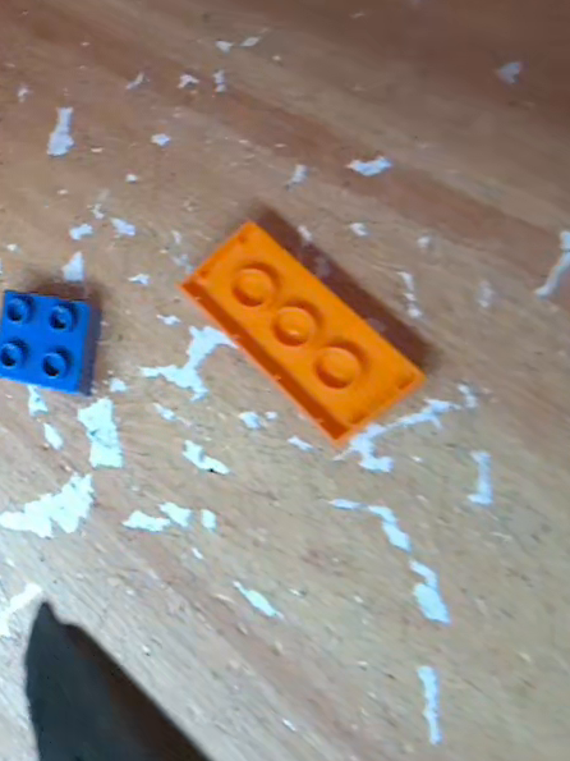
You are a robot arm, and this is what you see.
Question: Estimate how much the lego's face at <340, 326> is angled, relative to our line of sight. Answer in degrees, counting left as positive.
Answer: 5

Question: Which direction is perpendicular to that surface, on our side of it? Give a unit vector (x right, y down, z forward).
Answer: x=-0.13, y=-0.08, z=-0.99

